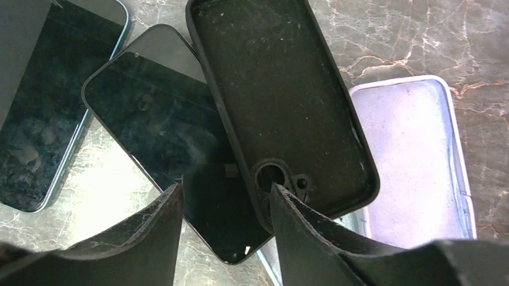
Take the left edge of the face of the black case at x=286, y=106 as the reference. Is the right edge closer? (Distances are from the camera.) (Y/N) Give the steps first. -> Normal (right, down, forward): x=0.11, y=-0.04, z=-0.99
Result: N
